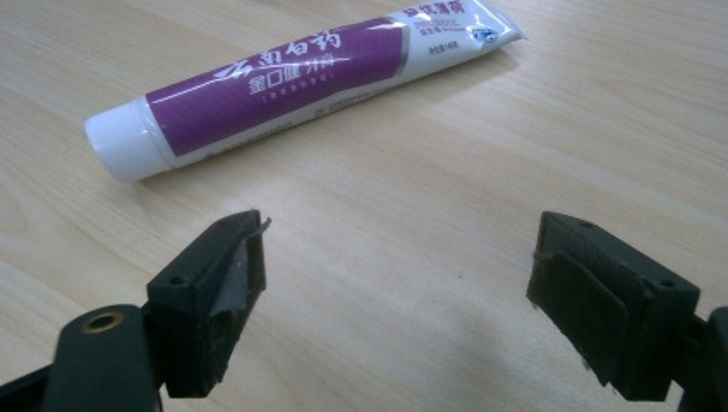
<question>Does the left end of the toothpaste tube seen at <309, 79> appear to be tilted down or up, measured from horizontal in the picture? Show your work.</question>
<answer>Ends: left <96, 154>; right <517, 8>
Result: Down</answer>
